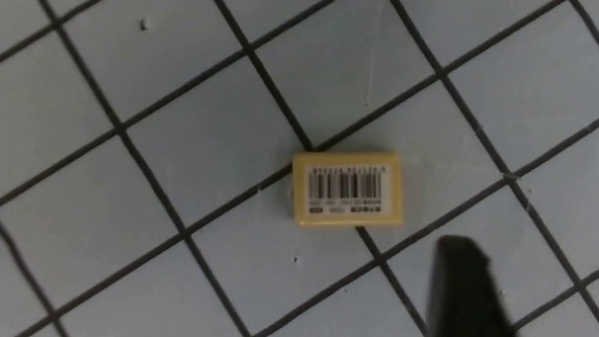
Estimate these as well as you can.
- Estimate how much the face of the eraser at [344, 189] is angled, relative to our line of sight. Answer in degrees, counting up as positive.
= -6
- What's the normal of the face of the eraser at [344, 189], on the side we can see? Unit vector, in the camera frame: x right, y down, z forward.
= (0.00, 0.07, -1.00)
